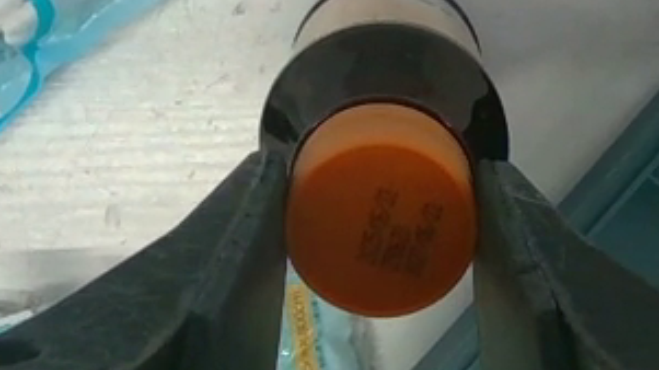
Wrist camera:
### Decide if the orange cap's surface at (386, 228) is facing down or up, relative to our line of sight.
Down.

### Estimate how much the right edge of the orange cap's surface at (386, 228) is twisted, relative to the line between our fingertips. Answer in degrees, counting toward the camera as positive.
0

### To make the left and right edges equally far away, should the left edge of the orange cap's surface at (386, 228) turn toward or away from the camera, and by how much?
0 degrees.

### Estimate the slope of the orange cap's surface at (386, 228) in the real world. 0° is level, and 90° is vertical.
1 degree.

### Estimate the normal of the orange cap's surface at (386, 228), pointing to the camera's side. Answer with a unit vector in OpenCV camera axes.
x=-0.06, y=0.36, z=-0.93

